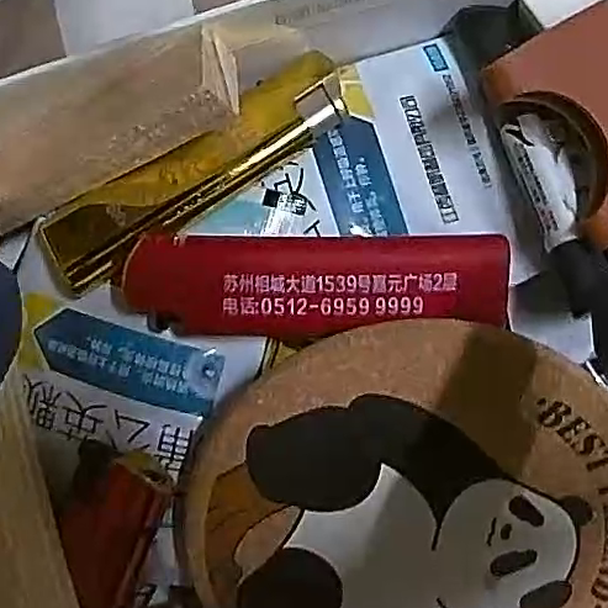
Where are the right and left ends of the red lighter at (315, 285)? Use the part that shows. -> (509, 271) and (120, 288)
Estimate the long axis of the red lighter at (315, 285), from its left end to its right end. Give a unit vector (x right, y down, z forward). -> (1.00, -0.04, -0.04)
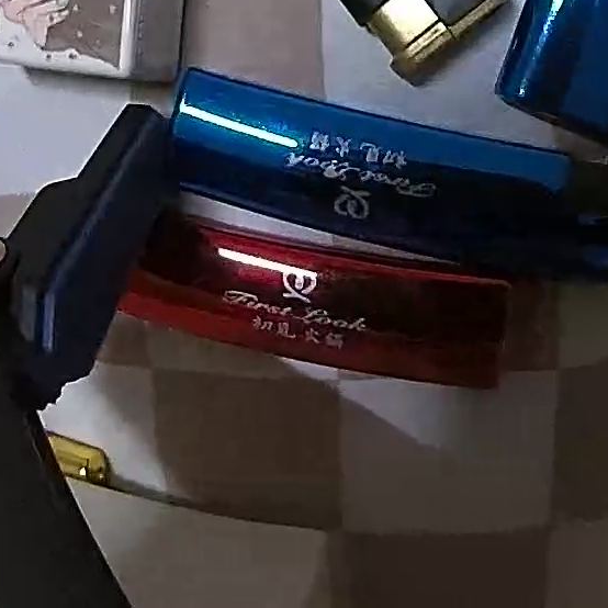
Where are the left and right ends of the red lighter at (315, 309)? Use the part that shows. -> (131, 259) and (504, 340)
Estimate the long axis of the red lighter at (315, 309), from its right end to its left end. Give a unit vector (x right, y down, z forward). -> (-0.96, -0.21, 0.19)
